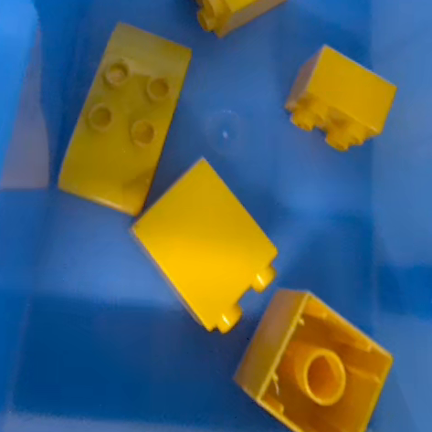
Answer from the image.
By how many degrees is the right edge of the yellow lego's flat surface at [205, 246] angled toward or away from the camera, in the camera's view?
away from the camera by 12°
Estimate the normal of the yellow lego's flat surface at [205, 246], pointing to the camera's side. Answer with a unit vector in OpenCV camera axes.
(0.22, -0.10, -0.97)
